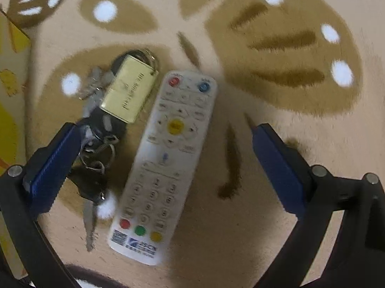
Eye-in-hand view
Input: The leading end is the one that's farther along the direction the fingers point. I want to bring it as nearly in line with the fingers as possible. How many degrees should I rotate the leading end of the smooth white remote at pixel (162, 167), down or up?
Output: turn it 49° down
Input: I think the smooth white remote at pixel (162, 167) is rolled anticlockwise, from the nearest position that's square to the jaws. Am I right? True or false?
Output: false
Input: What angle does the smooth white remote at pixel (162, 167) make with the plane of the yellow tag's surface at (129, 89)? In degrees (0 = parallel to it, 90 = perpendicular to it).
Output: 10°
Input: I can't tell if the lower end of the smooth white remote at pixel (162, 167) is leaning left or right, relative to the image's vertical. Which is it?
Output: left
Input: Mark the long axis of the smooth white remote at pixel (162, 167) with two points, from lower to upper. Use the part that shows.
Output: (128, 258) and (193, 72)
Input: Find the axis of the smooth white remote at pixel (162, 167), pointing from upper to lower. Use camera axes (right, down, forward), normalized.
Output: (-0.28, 0.95, -0.12)
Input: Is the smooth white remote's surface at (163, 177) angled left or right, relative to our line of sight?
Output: left
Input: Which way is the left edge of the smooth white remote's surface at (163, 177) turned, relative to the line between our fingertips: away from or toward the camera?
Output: away
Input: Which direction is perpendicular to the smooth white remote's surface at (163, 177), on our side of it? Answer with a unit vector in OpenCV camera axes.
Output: (-0.10, -0.15, -0.98)
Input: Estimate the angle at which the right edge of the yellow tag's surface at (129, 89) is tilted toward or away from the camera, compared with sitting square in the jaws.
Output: 12° away
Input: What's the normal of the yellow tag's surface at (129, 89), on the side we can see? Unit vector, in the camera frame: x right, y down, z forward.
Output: (0.33, 0.16, -0.93)
